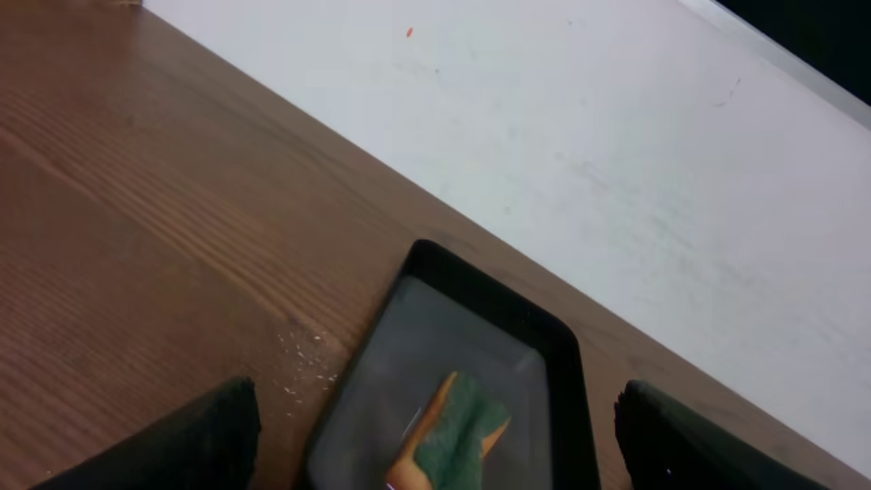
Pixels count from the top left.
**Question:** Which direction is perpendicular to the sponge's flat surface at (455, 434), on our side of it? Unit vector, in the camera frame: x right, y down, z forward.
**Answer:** x=0.45, y=-0.73, z=-0.51

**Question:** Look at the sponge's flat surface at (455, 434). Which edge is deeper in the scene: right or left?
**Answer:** Right.

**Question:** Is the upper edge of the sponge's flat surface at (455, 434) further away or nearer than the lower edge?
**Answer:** Further away.

